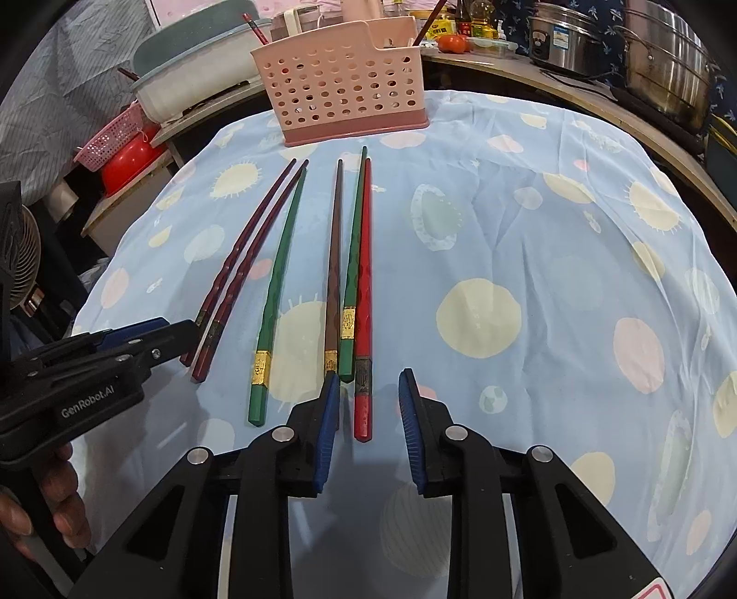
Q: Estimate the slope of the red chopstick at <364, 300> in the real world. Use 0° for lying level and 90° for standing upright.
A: 1°
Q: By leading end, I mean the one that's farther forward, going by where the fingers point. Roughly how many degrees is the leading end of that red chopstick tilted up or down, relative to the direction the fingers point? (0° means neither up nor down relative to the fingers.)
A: Up by 42°
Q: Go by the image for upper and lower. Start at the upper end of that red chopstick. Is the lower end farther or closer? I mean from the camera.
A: Closer
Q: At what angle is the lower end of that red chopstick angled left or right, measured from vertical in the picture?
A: Left by 1°
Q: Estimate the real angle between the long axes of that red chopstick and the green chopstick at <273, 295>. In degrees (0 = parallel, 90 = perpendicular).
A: 3°
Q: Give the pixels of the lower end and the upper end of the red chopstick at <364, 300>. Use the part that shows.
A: <362, 442> and <367, 158>
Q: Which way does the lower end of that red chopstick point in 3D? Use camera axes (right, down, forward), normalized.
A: x=-0.01, y=0.81, z=-0.58
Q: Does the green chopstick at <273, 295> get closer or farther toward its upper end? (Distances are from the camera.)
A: Farther
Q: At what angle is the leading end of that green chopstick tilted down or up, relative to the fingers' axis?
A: Up by 40°
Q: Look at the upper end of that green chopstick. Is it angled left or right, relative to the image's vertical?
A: Right
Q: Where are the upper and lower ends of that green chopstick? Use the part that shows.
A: <305, 168> and <256, 426>
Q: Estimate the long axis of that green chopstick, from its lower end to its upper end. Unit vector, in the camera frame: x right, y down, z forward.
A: x=-0.04, y=-0.80, z=0.60
